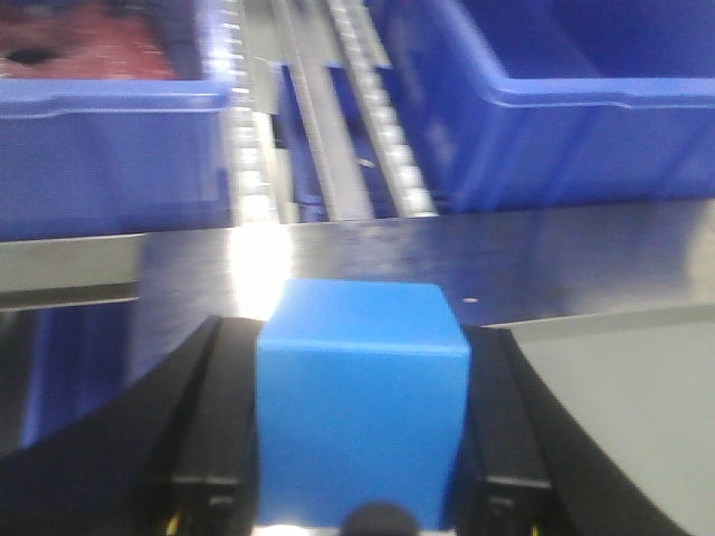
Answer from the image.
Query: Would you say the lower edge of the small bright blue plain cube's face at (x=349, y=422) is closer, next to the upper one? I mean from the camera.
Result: no
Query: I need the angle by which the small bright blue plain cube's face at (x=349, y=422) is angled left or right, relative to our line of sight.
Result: 0 degrees
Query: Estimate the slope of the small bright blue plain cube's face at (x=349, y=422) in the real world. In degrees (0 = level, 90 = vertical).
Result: 73 degrees
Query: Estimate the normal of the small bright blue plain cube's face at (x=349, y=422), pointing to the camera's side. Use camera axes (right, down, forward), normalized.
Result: (0.01, 0.43, -0.90)
